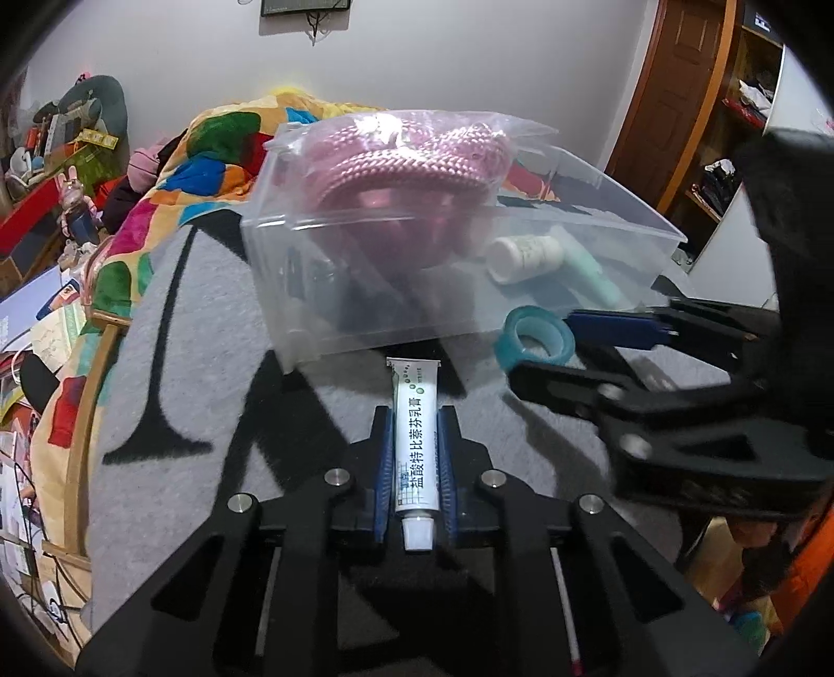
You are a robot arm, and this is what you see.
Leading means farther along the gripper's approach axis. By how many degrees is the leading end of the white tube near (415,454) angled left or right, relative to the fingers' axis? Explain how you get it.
Ends: upper (414,357); lower (416,550)
Axis, lower to upper (right, down, forward): [-0.01, -0.78, 0.63]
Fingers: [-0.01, -0.27, 0.96]
Result: 1 degree left
